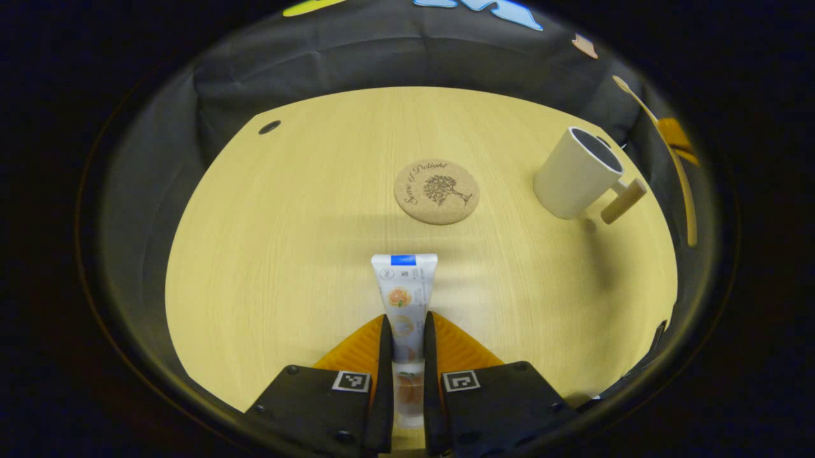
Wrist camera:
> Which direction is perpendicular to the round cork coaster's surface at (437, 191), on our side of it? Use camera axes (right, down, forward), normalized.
[0.00, -0.45, -0.90]
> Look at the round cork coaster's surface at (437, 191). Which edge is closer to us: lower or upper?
Lower
